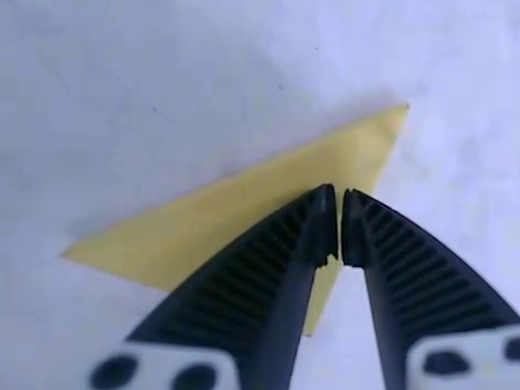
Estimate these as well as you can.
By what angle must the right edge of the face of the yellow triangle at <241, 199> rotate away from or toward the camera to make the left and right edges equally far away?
turn it 8 deg away from the camera

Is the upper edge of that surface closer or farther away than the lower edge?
closer

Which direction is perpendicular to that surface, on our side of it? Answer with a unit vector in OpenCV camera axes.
(-0.11, 0.33, -0.94)

